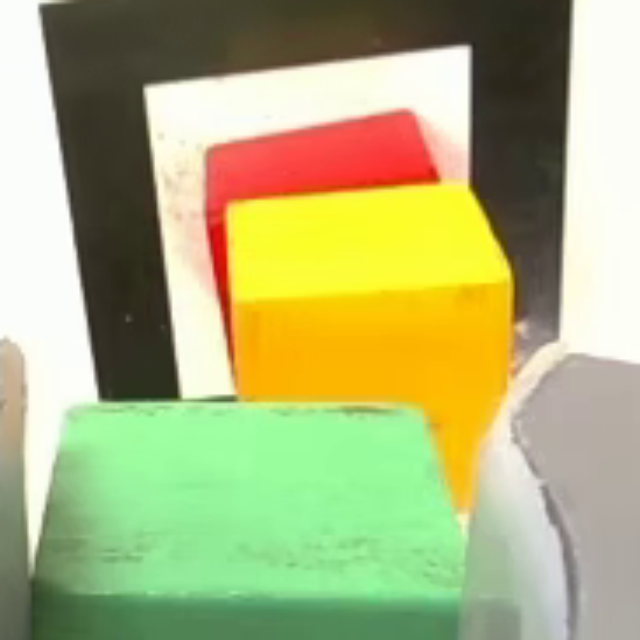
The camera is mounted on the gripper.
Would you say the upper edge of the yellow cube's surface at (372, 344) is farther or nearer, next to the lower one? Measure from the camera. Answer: Nearer.
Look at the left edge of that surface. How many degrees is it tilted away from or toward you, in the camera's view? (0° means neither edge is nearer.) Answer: 7° toward me.
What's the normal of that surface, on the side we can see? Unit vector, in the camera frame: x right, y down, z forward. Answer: x=0.08, y=0.44, z=-0.90
